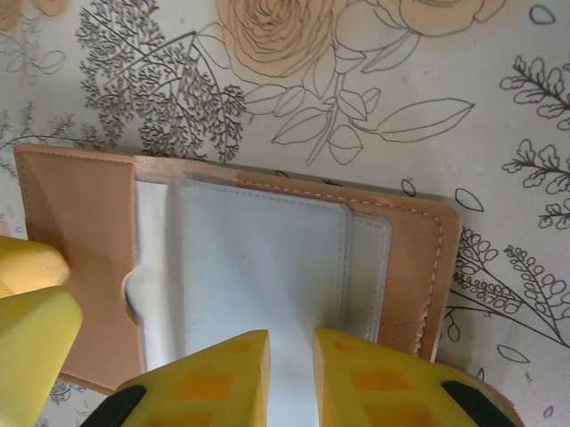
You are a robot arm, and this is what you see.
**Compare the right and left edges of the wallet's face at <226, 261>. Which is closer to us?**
The right edge.

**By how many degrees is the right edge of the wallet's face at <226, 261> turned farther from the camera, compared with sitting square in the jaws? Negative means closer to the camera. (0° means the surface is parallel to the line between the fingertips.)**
-26

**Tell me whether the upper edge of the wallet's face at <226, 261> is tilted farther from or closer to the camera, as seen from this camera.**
Closer to the camera.

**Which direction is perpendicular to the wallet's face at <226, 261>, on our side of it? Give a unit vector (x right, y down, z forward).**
x=-0.44, y=0.18, z=-0.88

